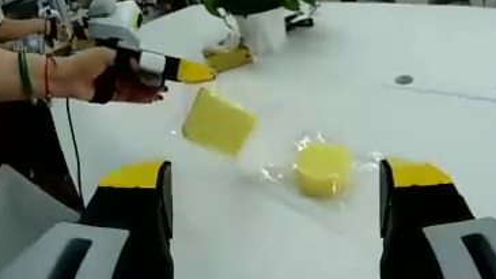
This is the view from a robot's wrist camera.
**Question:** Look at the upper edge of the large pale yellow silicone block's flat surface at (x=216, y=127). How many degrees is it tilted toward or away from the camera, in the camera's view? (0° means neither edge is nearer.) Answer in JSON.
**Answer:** {"direction": "toward", "degrees": 3}

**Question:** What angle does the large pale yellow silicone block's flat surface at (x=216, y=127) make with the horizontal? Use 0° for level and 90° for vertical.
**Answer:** 59 degrees

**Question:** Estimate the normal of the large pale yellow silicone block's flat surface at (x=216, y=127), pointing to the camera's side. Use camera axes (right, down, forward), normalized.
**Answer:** (0.08, 0.09, -0.99)

